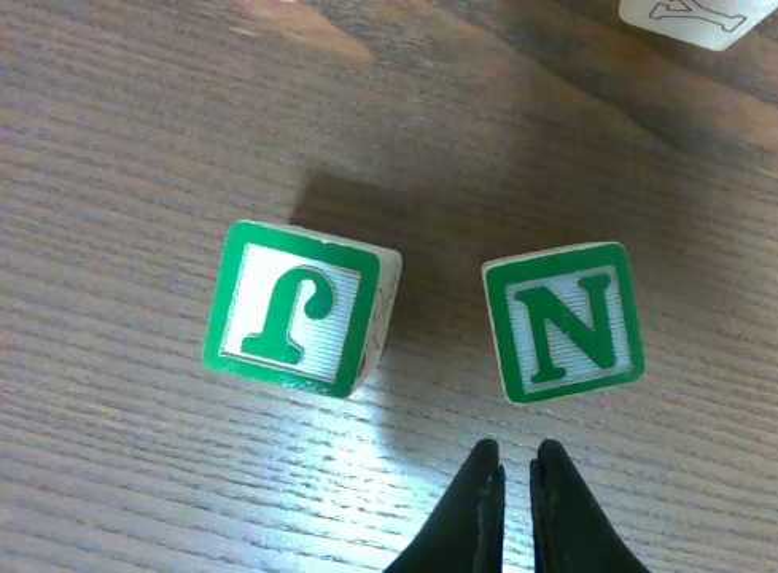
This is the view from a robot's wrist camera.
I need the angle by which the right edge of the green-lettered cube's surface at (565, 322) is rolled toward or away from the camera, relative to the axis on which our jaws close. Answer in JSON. {"direction": "away", "degrees": 4}
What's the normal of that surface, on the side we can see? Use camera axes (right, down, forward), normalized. [-0.15, 0.06, -0.99]
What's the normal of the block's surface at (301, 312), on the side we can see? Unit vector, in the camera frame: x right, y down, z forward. [-0.17, 0.06, -0.98]
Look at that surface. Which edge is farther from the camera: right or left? Left
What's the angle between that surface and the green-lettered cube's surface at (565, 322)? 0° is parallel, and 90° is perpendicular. 1°
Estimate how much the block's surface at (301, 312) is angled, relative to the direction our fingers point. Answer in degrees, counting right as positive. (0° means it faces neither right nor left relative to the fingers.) 4
